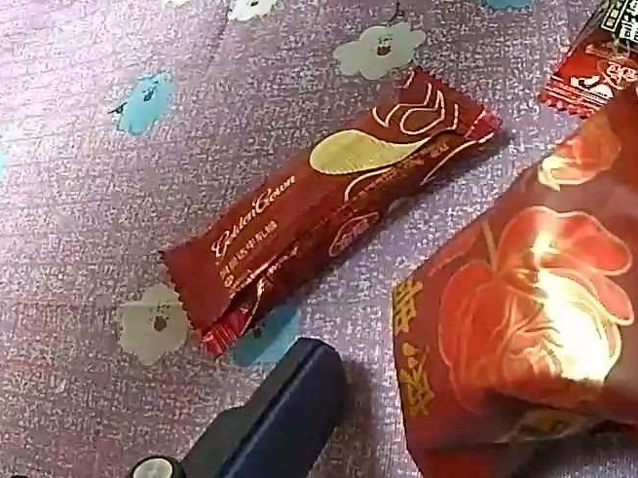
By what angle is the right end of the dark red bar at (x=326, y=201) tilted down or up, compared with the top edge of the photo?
up by 39 degrees
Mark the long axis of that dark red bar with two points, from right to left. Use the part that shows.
(x=478, y=87) and (x=183, y=321)
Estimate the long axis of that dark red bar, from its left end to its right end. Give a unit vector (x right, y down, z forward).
[0.79, -0.62, -0.01]
